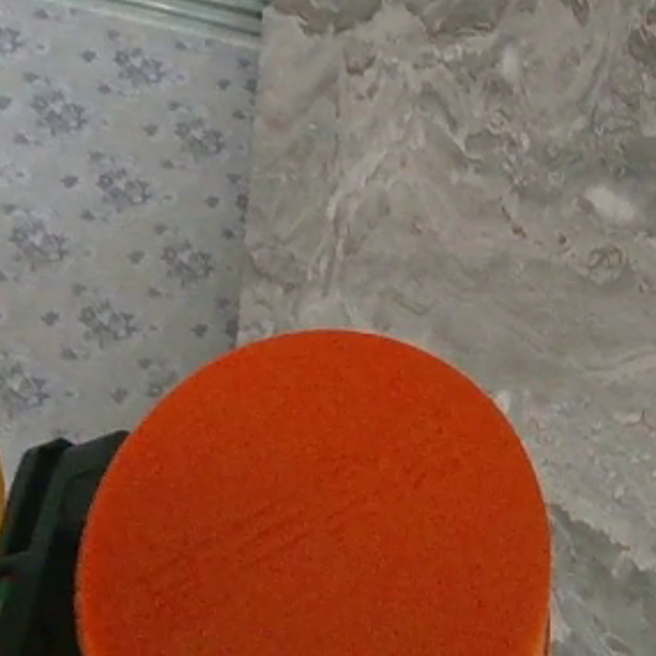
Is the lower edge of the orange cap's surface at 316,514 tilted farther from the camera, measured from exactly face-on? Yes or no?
no
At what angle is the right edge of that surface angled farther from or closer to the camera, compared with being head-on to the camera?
closer by 6°
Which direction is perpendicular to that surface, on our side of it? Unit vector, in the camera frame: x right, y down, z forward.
x=-0.08, y=-0.49, z=-0.87
